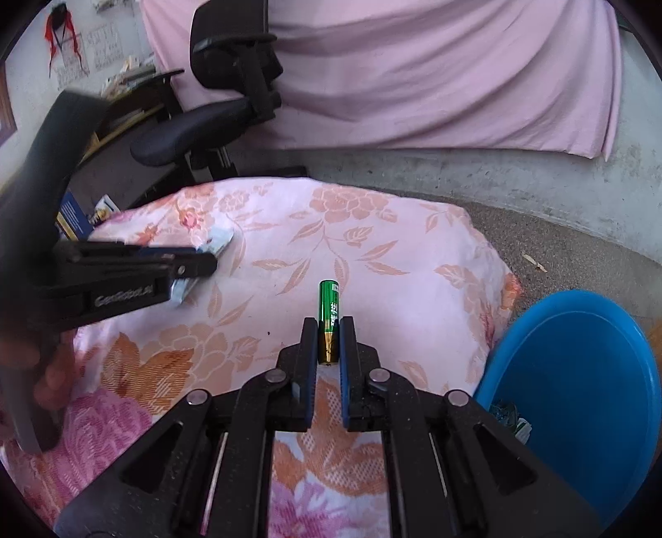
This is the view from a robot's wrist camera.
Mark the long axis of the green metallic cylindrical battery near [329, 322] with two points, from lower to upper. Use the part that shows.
[328, 364] and [329, 280]
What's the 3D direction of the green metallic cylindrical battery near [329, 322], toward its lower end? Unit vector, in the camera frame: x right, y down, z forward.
[0.00, 0.78, -0.63]
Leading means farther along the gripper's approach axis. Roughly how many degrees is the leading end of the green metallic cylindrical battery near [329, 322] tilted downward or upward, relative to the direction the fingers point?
up by 35 degrees
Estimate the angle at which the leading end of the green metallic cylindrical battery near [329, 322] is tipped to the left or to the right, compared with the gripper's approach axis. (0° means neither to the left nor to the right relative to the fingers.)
right by 1 degree
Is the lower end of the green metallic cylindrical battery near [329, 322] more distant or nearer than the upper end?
nearer
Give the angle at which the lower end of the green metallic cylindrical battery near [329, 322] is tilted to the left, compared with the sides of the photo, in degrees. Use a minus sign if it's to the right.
1
